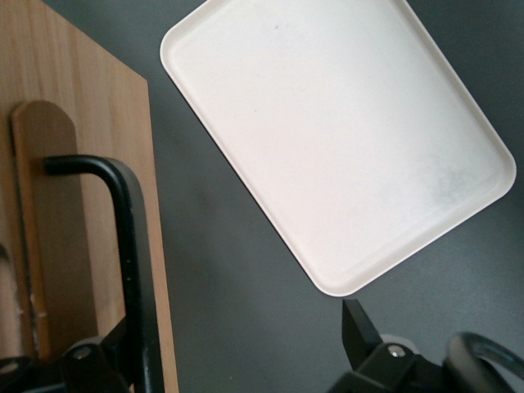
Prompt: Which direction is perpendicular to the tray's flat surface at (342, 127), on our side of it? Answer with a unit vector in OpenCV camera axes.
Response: x=-0.08, y=0.06, z=-1.00

